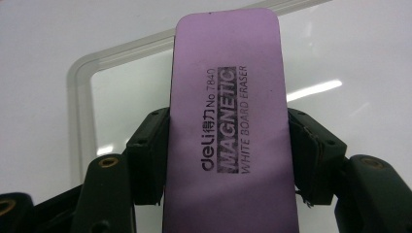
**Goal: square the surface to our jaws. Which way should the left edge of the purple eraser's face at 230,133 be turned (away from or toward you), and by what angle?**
turn it 7° toward me

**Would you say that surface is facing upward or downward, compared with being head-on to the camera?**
upward

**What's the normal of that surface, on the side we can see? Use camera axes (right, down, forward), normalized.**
[-0.12, -0.23, -0.97]

